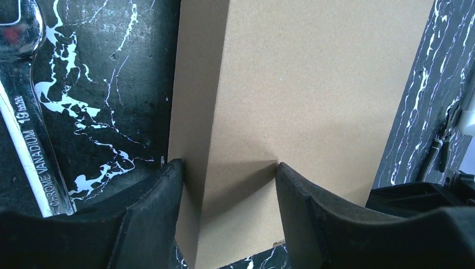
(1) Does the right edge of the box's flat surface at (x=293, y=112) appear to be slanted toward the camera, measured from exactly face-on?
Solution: no
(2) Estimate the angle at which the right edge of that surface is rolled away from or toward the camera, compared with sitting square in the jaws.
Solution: away by 32°
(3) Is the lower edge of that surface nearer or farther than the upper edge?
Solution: farther
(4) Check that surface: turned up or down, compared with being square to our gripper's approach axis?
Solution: up
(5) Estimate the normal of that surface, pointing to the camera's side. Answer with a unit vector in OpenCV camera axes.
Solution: [0.54, 0.31, -0.78]
